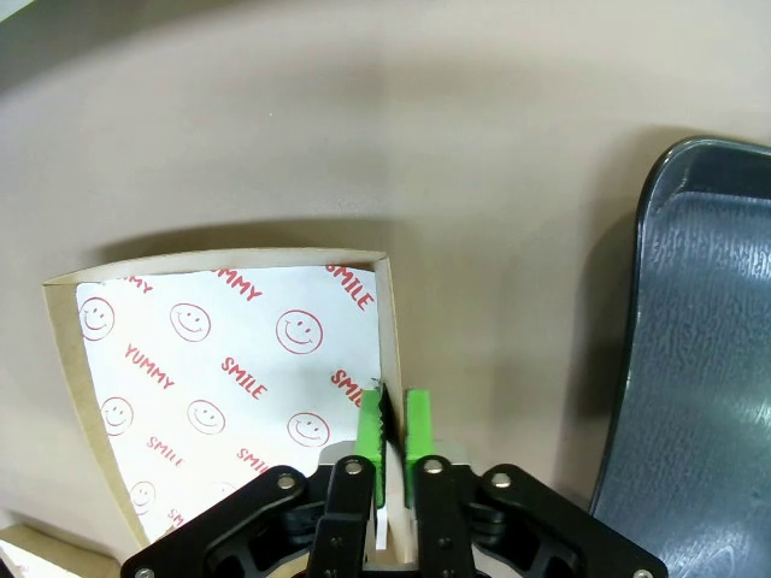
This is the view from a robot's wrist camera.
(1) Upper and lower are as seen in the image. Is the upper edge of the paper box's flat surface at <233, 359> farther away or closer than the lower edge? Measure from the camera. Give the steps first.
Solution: Normal (right, down, forward): [0.00, 0.29, -0.96]
Result: Closer.
